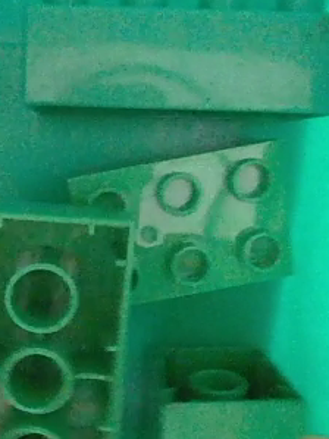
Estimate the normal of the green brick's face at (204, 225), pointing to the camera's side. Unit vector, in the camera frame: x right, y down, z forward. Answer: [0.14, 0.14, -0.98]
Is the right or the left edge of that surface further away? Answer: right
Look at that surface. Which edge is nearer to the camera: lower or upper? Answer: upper
